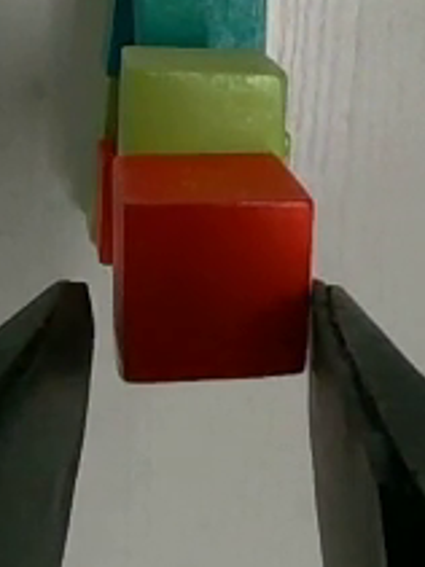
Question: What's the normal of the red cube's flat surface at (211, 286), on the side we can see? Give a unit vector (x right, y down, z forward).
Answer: [0.18, 0.30, -0.94]

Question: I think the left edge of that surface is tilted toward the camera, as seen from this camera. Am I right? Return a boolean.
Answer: True

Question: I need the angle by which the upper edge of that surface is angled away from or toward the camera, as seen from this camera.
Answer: Toward the camera by 18°

